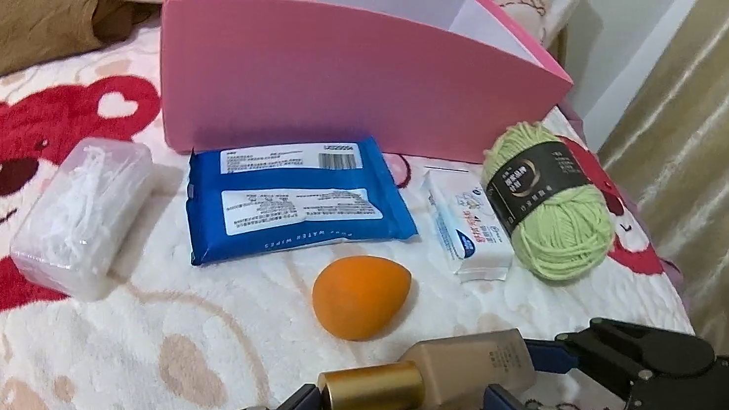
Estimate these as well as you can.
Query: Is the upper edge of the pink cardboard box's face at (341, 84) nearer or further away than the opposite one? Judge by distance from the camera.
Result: Nearer
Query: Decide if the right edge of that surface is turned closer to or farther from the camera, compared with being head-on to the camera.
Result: Farther
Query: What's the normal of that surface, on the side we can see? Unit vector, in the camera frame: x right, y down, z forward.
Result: x=0.23, y=0.80, z=-0.56
